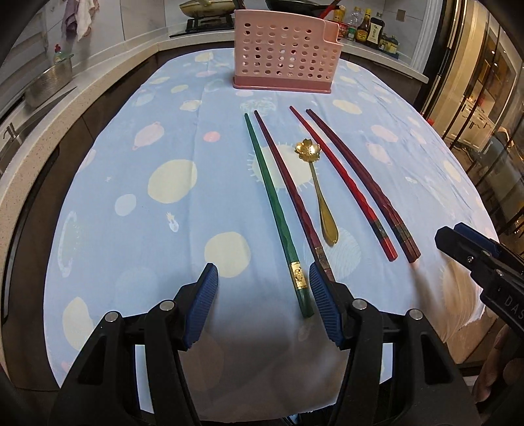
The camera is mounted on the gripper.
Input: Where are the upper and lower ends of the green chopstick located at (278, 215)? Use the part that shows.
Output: (244, 113) and (309, 317)
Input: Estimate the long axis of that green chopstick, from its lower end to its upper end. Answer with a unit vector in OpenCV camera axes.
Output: x=-0.22, y=-0.82, z=0.52
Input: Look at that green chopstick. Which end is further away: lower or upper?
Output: Upper
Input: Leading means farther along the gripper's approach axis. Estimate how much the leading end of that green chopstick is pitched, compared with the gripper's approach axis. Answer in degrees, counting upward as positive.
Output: 42
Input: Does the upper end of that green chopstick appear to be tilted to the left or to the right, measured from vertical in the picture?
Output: Left
